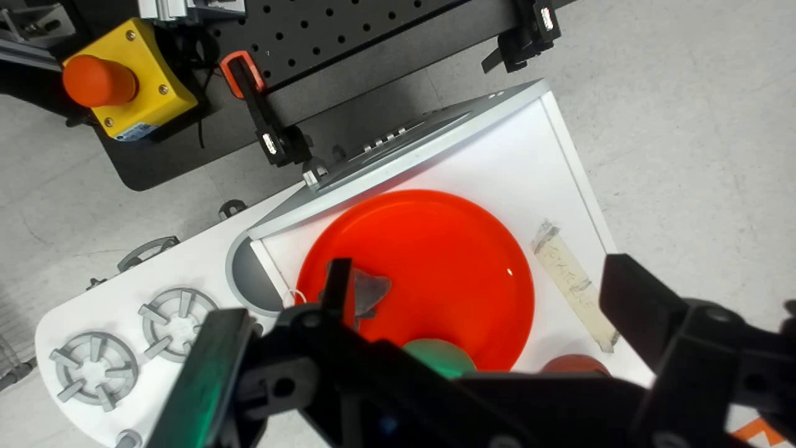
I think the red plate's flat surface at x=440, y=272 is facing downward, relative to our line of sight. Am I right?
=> Yes.
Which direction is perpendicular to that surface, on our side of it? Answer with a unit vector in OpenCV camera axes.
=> x=-0.02, y=0.22, z=-0.98
